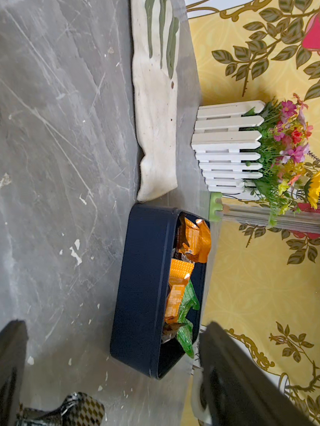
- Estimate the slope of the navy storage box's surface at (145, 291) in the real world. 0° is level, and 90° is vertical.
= 89 deg
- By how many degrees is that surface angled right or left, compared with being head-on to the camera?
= 25 deg left
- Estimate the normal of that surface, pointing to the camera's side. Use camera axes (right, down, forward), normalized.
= x=-0.37, y=-0.12, z=-0.92
